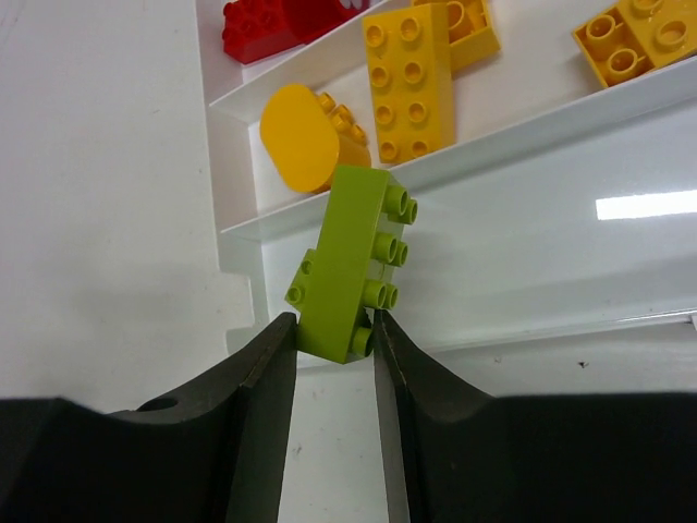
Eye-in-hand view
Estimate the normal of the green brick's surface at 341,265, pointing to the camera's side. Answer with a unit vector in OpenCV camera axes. (-0.32, -0.16, -0.93)
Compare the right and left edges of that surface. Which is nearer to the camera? the right edge
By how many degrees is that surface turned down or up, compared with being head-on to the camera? up by 9°
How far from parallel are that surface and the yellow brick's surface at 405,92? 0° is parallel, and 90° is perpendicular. 36°
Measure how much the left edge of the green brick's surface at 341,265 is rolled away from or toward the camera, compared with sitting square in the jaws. away from the camera by 18°
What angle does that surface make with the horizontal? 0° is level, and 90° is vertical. 14°
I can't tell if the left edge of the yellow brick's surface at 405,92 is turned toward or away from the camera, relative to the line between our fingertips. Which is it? away from the camera
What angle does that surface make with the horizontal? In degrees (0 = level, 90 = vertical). 29°
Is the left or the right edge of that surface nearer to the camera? the right edge
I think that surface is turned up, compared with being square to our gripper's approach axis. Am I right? yep
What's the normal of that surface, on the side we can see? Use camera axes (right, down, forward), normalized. (-0.48, 0.41, -0.77)
